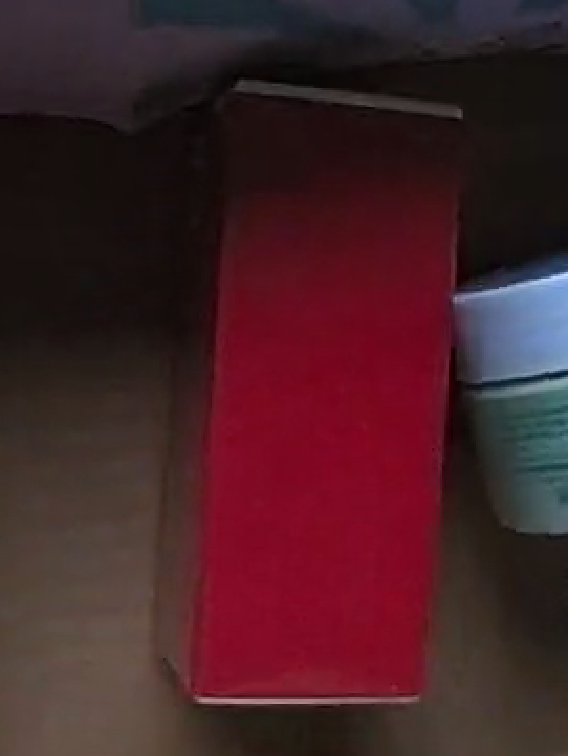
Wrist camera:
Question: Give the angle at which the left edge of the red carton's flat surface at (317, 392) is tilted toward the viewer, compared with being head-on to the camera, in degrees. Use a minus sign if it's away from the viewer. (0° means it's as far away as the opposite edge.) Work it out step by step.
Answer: Normal (right, down, forward): [0.20, 0.01, -0.98]
Result: 13

